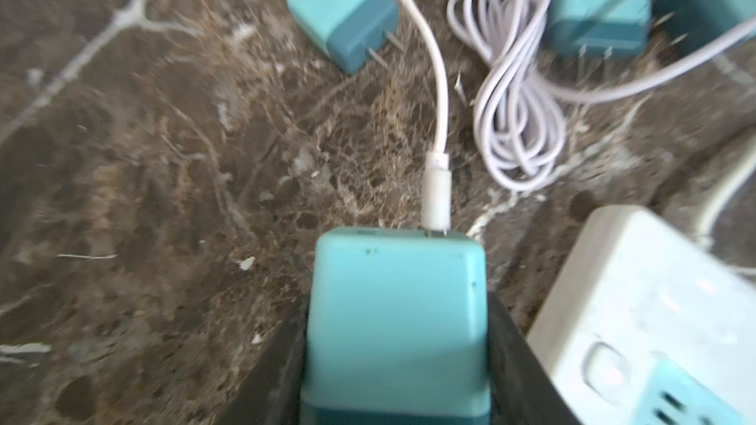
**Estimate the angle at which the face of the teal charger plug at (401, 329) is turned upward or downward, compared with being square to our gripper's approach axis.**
up by 40 deg

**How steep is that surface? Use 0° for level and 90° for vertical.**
4 deg

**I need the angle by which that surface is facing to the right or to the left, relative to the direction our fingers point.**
left by 2 deg

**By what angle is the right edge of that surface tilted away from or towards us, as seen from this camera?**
0 deg

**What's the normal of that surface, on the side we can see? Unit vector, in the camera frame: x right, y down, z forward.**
(-0.07, 0.02, -1.00)

